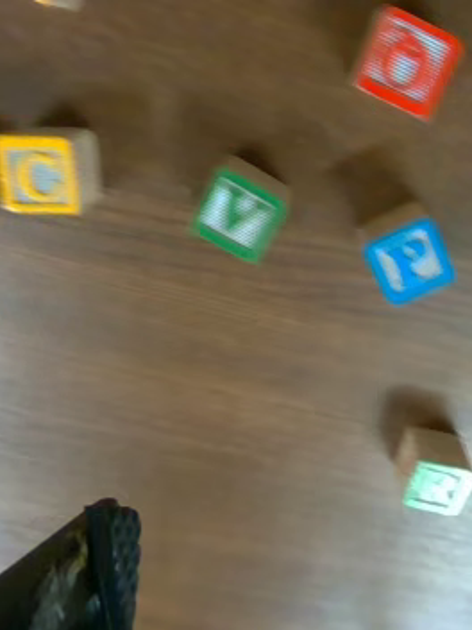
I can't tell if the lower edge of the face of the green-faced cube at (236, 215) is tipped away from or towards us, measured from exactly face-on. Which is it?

Away from us

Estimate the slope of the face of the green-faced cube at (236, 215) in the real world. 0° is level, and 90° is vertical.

1 deg

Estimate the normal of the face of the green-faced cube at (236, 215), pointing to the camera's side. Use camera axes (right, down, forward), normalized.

(-0.12, 0.40, -0.91)

